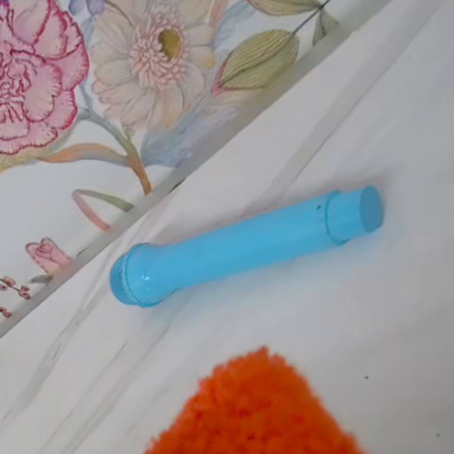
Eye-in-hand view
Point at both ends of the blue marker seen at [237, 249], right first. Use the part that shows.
[382, 205] and [111, 287]
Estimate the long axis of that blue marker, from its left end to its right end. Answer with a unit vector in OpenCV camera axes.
x=0.76, y=-0.20, z=-0.62
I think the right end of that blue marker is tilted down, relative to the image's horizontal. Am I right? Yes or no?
No.
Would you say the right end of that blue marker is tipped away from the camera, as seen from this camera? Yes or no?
No.
